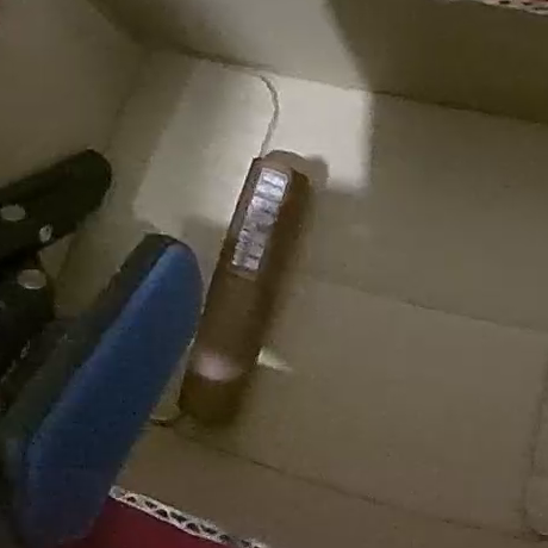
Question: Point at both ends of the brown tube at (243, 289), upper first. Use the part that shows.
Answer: (287, 154) and (205, 423)

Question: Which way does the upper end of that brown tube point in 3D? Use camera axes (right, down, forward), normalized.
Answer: (0.31, -0.95, -0.03)

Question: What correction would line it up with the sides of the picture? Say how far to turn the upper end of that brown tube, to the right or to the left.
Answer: Turn it to the left by 17°

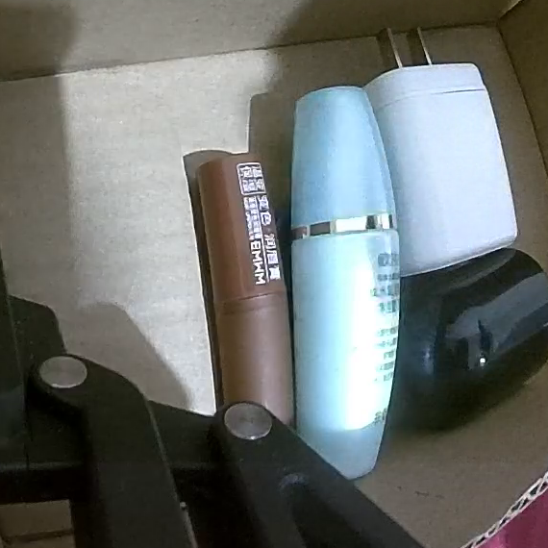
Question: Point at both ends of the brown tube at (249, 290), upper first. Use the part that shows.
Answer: (228, 151) and (258, 428)

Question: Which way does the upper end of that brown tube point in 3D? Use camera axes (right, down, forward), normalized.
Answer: (-0.15, -0.99, -0.01)

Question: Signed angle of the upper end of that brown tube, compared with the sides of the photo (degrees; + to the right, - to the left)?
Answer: -6

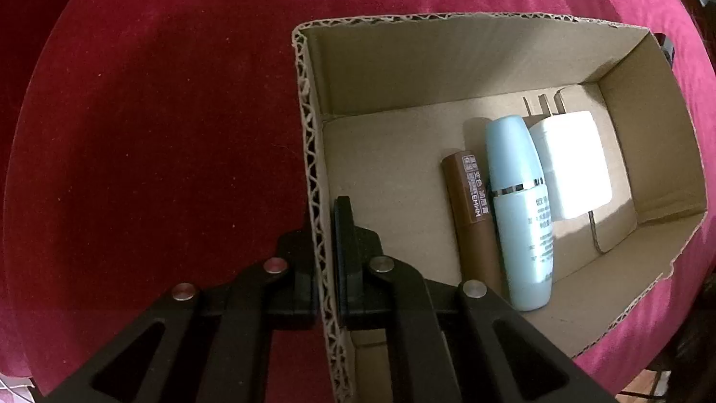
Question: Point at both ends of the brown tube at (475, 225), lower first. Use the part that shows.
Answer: (487, 298) and (456, 152)

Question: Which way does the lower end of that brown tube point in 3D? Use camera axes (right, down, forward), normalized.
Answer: (0.20, 0.98, -0.09)

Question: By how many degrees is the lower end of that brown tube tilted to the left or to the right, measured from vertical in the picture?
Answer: To the right by 12°

